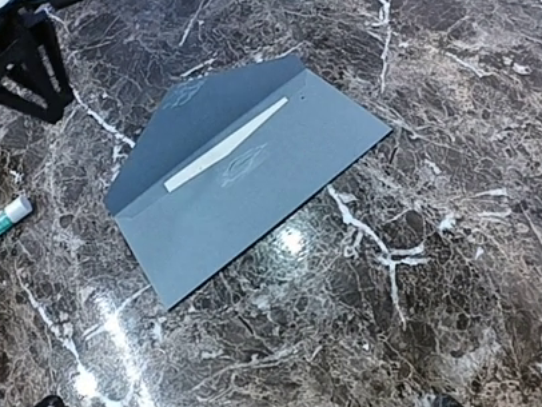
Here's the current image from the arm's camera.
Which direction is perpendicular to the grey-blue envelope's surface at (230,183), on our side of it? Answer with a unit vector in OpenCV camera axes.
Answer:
x=-0.27, y=-0.50, z=-0.82
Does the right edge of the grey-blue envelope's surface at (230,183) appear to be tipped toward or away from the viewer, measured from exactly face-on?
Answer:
Toward.
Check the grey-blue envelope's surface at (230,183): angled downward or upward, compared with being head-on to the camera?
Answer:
Up.
